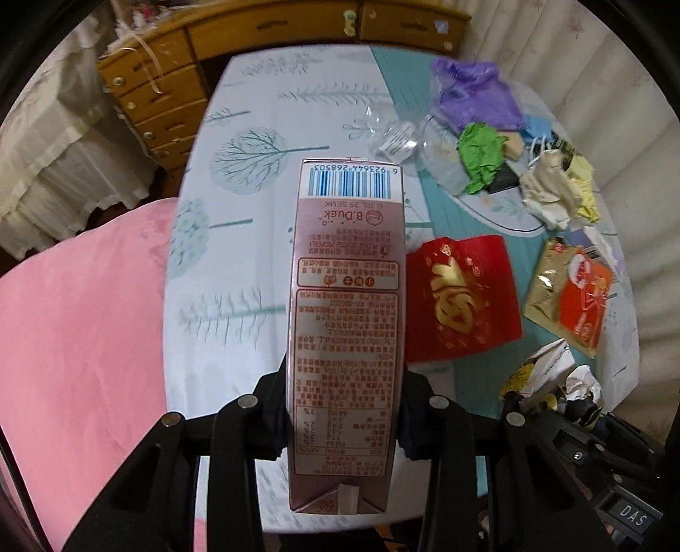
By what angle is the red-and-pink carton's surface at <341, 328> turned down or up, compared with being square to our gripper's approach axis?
21 degrees up
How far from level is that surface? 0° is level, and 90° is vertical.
11 degrees
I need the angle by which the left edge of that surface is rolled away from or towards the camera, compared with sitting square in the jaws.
5 degrees away from the camera
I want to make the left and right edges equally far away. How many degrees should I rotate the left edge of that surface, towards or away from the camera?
Turn it 3 degrees towards the camera
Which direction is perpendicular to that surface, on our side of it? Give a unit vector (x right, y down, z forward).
(-0.06, -0.15, -0.99)
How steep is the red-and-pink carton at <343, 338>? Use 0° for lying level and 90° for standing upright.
9 degrees
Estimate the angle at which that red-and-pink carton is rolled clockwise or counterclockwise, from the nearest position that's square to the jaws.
3 degrees clockwise
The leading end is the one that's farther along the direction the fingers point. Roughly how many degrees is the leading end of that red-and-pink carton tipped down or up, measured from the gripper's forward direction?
69 degrees up
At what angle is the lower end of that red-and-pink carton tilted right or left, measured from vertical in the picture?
3 degrees left
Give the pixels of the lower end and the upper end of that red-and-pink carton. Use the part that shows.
<331, 515> and <353, 159>
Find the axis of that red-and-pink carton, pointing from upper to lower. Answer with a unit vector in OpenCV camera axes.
(-0.06, 0.99, -0.14)
